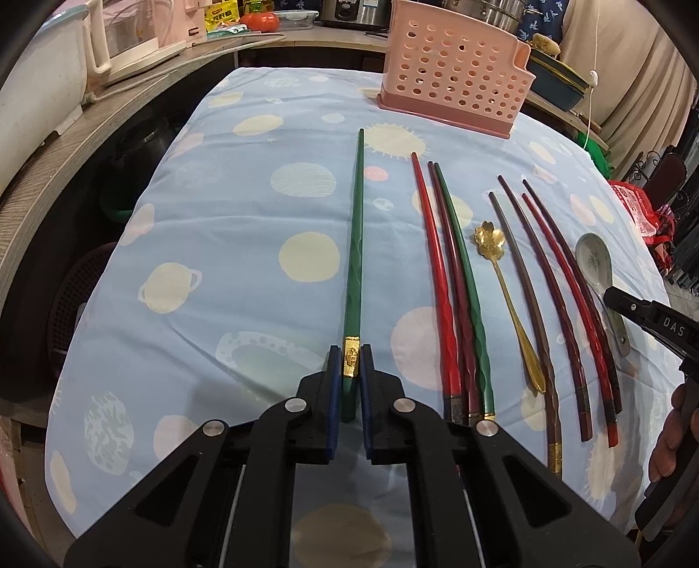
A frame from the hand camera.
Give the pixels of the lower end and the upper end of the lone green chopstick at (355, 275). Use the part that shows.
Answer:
(348, 422) and (360, 128)
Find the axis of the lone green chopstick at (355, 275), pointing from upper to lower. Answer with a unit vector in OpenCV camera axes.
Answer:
[-0.04, 0.85, -0.53]
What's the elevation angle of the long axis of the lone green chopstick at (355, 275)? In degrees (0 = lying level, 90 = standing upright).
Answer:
2°
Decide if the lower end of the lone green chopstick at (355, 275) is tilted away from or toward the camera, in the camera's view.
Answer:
toward the camera
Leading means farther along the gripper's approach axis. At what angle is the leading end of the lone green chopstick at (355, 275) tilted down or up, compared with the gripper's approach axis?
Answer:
up by 43°
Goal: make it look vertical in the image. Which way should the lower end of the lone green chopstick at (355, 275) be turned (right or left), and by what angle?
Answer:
turn it right by 2°
